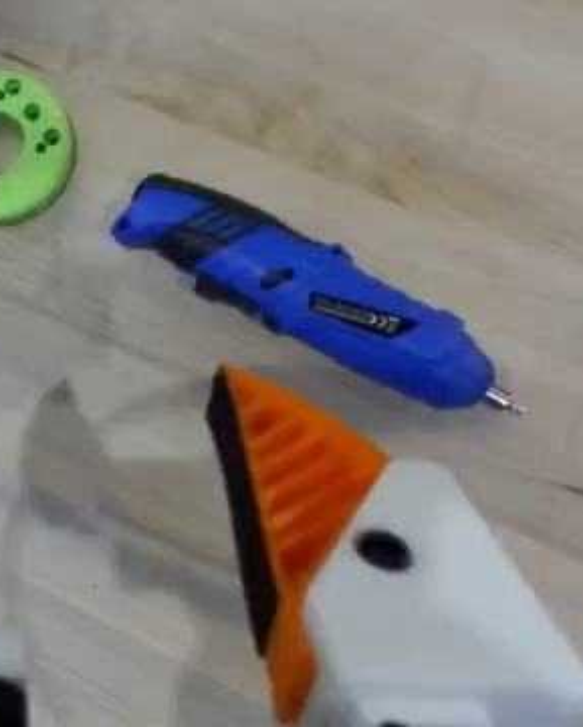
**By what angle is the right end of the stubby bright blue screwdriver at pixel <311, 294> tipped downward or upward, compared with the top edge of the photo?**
Down by 30 deg.

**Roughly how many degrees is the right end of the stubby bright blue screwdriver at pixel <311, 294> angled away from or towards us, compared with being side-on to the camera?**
Away by 6 deg.

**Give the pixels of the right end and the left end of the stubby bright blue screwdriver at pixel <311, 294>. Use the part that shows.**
<521, 415> and <132, 192>

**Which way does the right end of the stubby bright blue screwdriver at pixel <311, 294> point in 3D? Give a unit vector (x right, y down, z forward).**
(0.84, 0.53, 0.13)

